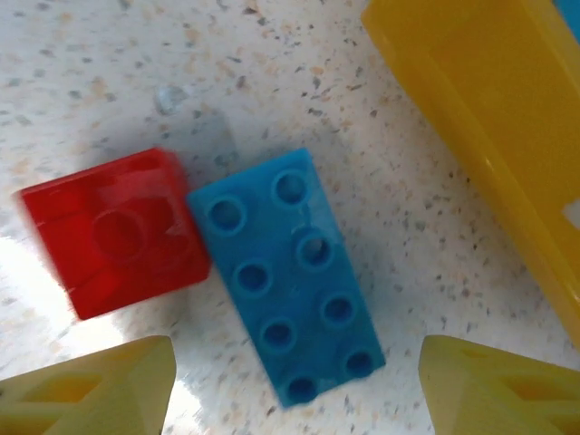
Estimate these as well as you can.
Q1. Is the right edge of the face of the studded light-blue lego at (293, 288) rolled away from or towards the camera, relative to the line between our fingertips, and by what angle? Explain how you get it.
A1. Normal (right, down, forward): x=0.12, y=0.15, z=-0.98
Line between the fingertips: x=1.00, y=-0.01, z=-0.01
Result: 7 deg away

